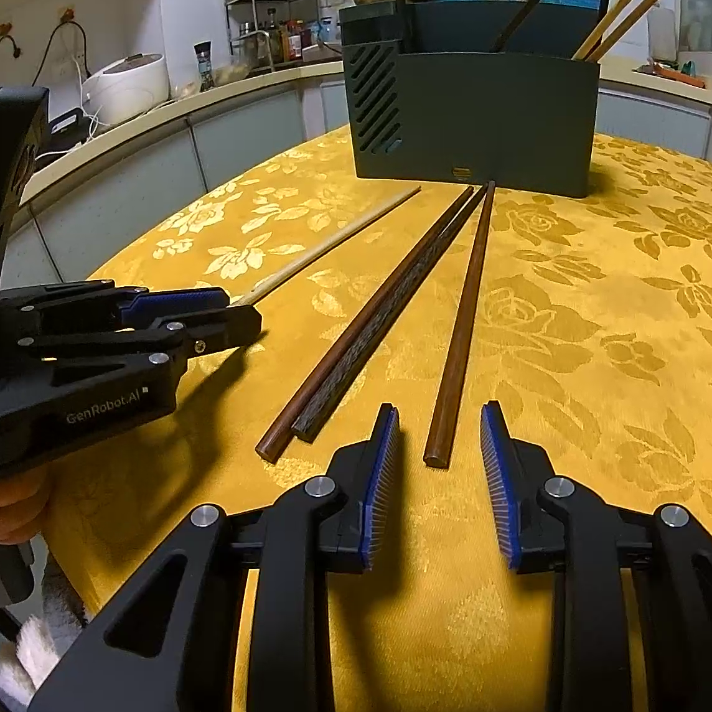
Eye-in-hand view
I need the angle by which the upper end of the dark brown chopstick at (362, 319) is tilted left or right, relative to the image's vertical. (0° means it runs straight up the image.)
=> right by 38 deg
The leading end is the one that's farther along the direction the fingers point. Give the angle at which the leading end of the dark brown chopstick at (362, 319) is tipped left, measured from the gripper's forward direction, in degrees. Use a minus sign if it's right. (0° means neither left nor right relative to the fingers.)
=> -22
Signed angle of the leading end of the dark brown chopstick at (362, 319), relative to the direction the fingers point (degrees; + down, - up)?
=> -26
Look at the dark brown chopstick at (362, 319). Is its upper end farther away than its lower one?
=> yes
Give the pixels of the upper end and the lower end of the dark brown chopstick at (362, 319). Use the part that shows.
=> (472, 187) and (259, 455)
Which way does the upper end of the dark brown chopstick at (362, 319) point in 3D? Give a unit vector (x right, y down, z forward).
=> (0.49, -0.66, 0.57)
